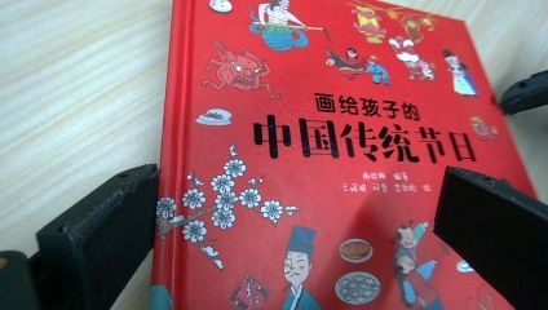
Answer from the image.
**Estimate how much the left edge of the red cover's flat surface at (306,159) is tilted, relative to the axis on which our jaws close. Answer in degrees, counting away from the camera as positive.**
-13

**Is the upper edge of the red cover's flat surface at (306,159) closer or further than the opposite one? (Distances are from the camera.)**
further

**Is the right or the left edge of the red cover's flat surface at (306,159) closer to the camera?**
the left edge

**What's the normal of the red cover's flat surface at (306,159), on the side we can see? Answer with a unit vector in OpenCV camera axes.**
(0.23, -0.36, -0.90)

